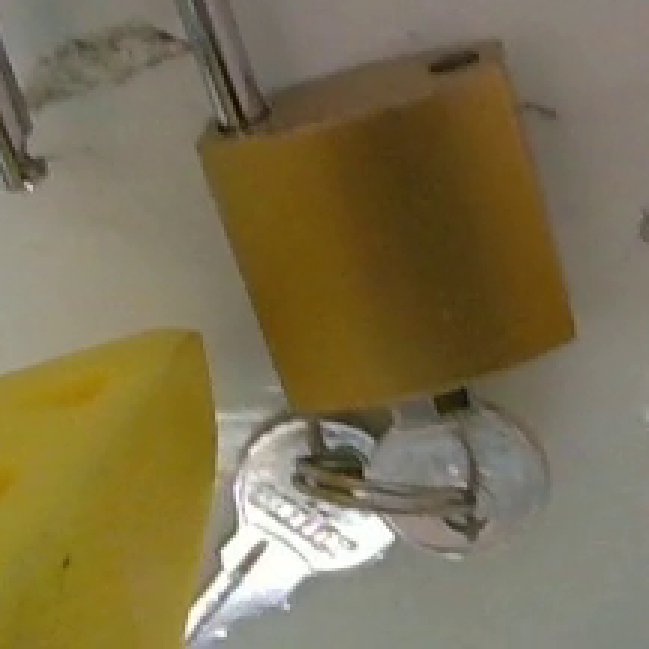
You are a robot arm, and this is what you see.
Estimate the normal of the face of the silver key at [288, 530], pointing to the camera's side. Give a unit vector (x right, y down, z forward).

(-0.01, 0.48, -0.88)

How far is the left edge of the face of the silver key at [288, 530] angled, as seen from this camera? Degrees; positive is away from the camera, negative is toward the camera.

2

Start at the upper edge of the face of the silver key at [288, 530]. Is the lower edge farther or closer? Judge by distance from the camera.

Farther.

